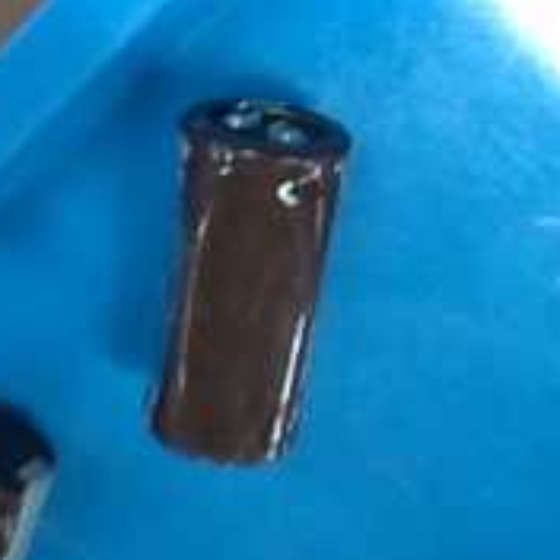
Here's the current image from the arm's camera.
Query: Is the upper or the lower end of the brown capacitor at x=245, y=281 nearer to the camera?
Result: Upper.
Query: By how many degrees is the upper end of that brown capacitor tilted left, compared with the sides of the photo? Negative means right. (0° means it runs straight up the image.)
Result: -7
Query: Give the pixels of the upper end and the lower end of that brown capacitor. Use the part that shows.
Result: x=268, y=100 and x=222, y=463
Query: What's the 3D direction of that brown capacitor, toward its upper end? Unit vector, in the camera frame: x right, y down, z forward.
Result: x=0.13, y=-0.90, z=-0.41
